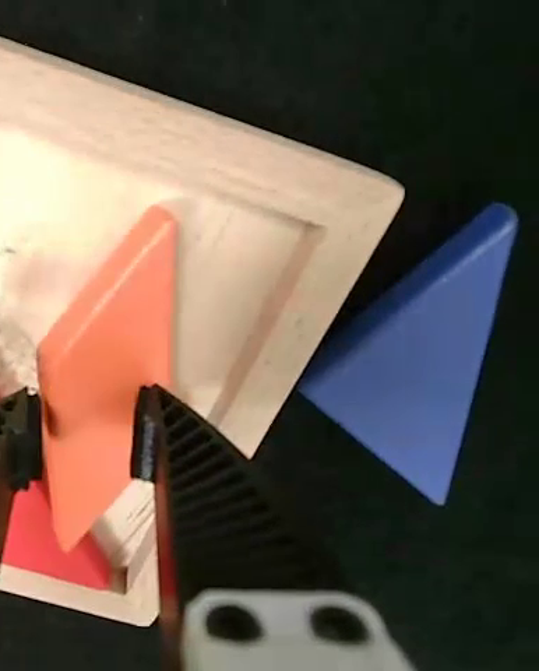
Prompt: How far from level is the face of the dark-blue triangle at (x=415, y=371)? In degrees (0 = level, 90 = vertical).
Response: 2°

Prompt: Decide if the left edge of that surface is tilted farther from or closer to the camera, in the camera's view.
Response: closer

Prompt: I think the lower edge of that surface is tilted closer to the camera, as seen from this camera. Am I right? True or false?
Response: false

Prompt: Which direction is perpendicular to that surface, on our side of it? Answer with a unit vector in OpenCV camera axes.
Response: x=0.19, y=0.50, z=-0.84

